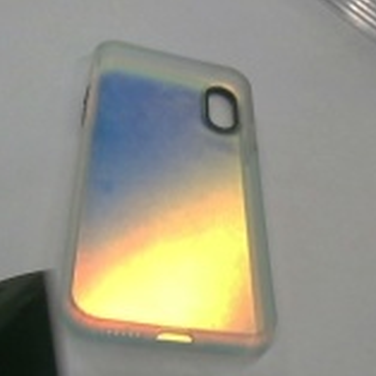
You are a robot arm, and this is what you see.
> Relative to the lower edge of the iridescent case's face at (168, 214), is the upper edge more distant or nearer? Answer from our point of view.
more distant
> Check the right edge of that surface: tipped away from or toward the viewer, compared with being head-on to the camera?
away
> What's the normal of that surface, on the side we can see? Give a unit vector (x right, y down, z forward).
x=0.25, y=-0.65, z=-0.72
